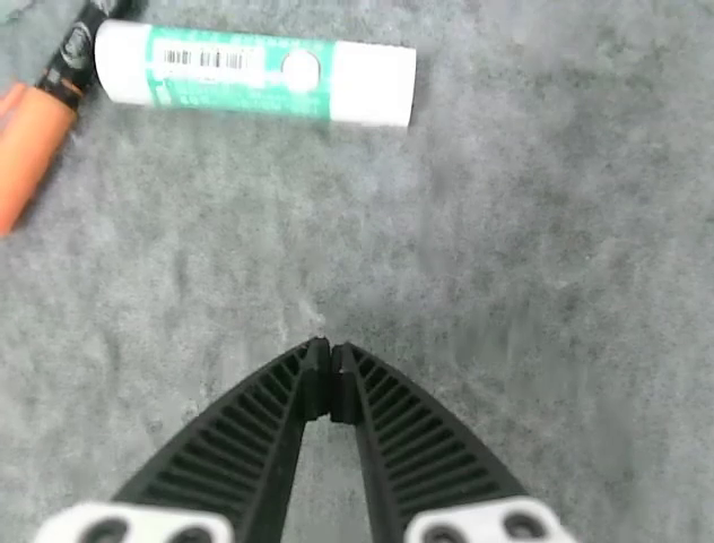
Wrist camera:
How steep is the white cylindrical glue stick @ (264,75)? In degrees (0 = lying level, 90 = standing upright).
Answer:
0 deg
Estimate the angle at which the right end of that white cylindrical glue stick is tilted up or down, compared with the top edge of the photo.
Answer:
down by 5 deg
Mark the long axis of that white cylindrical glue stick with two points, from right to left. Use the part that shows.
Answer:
(413,89) and (94,60)
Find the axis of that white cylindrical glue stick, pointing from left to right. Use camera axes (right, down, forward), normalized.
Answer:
(1.00, 0.09, -0.04)
